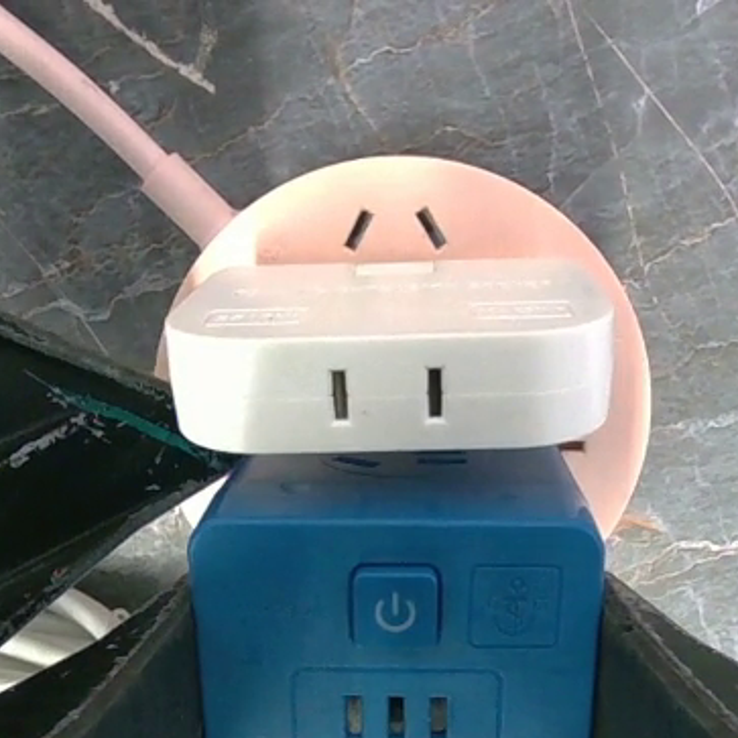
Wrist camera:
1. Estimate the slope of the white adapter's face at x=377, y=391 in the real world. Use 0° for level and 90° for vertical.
2 deg
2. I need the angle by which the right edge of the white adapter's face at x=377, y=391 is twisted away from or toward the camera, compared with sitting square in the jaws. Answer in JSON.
{"direction": "toward", "degrees": 2}
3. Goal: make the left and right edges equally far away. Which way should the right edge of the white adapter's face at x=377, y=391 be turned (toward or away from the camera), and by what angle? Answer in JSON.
{"turn": "away", "degrees": 5}
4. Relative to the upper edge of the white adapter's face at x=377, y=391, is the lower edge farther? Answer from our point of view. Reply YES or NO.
YES
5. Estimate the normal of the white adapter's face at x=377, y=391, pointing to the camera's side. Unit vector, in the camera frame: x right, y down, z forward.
[-0.09, 0.21, -0.97]
